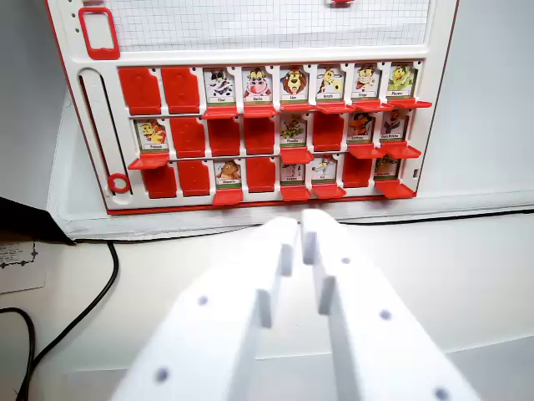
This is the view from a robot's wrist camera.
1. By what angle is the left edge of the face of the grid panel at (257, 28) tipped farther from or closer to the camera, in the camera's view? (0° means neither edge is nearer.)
closer by 2°
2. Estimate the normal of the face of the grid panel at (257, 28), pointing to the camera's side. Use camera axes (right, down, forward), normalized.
[0.06, 0.46, -0.88]
